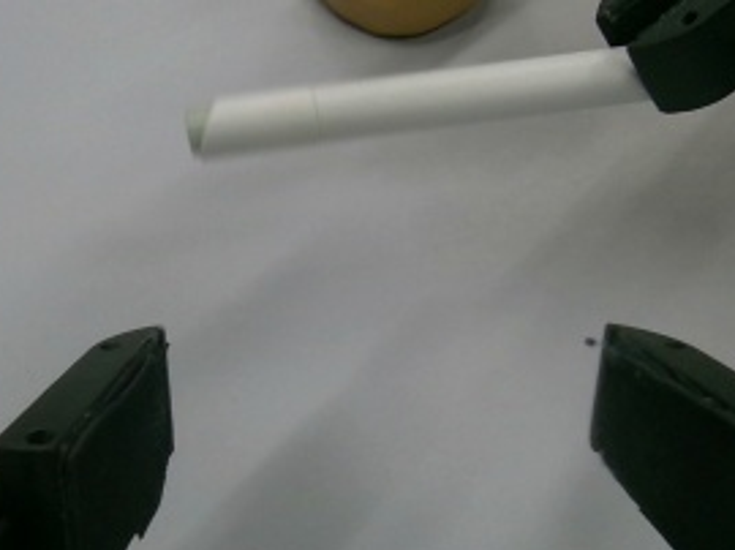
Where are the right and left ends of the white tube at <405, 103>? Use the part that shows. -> <650, 71> and <188, 131>
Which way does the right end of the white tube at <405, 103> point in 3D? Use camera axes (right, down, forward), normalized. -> x=0.97, y=-0.15, z=0.17
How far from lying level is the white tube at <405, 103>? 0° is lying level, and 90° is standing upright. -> 1°
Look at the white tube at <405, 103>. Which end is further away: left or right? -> right
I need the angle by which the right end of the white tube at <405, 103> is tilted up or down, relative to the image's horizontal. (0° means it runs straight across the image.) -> 7° up
